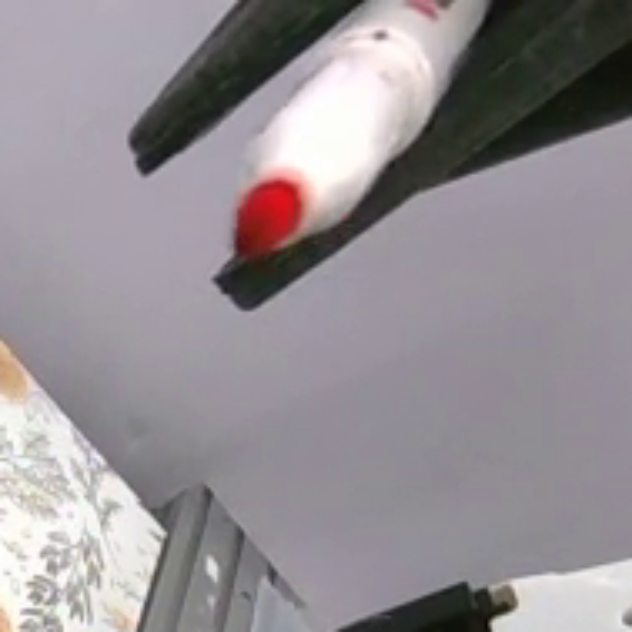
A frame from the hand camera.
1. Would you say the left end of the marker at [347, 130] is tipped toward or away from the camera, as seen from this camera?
toward
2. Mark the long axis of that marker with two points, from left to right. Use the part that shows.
[225, 241] and [487, 2]
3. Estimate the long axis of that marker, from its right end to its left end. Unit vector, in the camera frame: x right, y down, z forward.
(-0.27, 0.32, -0.91)
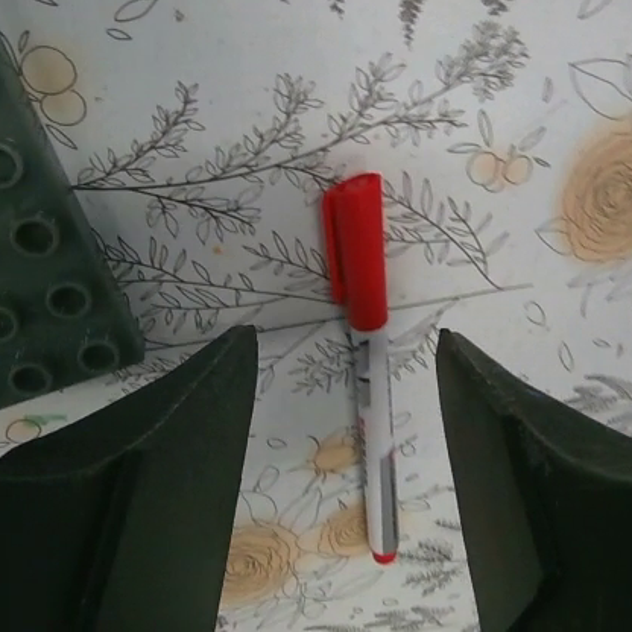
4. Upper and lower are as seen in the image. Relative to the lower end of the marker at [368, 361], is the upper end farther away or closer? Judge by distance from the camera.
closer
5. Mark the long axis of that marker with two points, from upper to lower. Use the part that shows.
[347, 175] and [392, 562]
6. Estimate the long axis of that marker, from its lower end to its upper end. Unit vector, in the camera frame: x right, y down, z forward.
(-0.14, -0.79, -0.60)
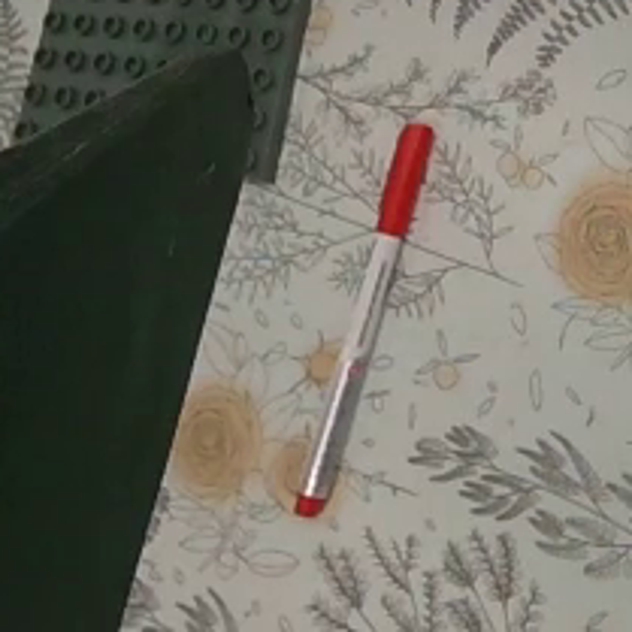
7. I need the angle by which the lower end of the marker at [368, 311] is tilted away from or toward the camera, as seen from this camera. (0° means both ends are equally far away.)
10° away
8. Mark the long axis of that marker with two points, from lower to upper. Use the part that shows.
[310, 518] and [421, 124]
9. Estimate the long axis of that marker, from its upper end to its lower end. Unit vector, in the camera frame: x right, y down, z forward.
(-0.25, 0.95, 0.18)
